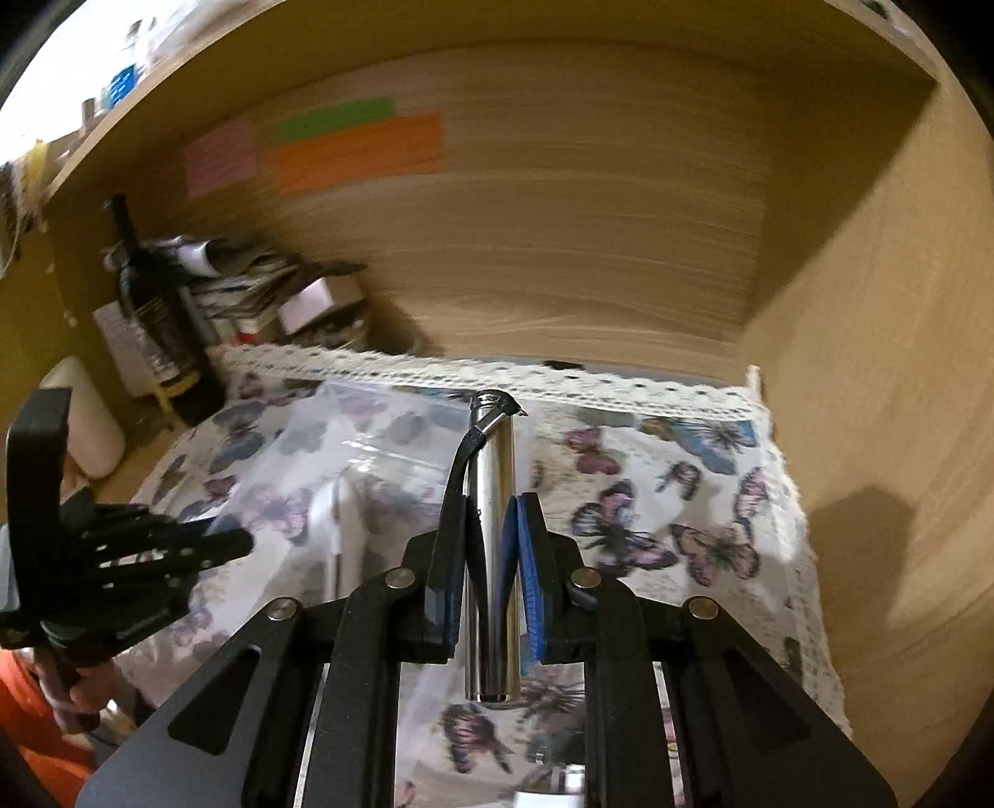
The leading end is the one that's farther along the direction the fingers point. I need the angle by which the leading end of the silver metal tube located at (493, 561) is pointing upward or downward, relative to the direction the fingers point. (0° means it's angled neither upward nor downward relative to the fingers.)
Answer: Upward by 43 deg
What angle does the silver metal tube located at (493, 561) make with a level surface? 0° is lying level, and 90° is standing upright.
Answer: 14 deg
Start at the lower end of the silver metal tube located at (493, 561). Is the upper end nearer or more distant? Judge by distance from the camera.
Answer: More distant
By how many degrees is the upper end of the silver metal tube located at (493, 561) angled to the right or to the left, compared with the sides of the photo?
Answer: 0 deg
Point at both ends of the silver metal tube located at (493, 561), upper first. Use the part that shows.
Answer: (491, 417) and (493, 702)
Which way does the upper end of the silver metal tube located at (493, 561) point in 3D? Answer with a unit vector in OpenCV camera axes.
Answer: x=-0.02, y=-0.83, z=0.56
